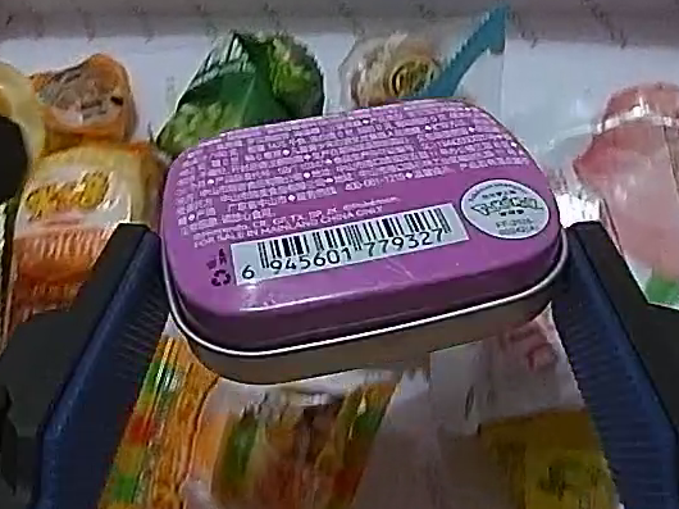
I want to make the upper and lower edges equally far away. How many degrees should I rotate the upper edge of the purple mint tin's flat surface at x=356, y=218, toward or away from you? turn it 37 degrees toward me
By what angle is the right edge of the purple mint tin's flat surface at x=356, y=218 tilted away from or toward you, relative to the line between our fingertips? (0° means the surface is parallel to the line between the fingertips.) 4 degrees toward me
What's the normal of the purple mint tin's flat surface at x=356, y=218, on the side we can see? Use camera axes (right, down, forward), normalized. (-0.08, -0.56, -0.82)
